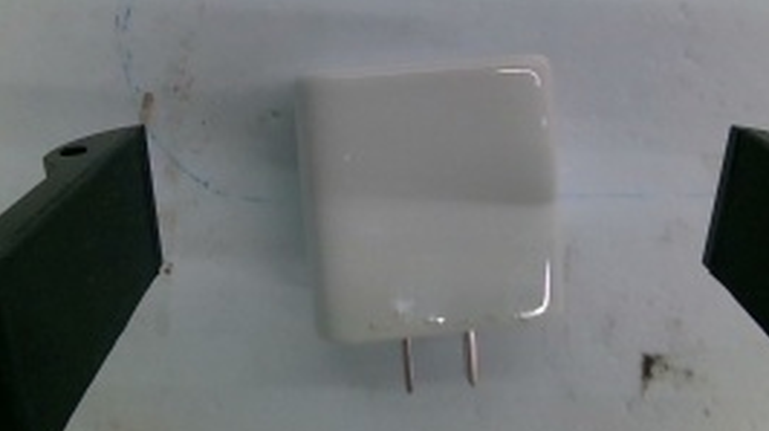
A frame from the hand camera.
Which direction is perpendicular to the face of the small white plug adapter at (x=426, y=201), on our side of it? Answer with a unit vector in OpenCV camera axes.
x=0.03, y=0.17, z=-0.99
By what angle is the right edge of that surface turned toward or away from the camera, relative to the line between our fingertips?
Away by 1°.
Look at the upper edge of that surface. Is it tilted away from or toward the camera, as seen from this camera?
Toward.
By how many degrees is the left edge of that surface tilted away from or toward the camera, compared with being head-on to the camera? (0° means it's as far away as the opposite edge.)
Toward by 6°.
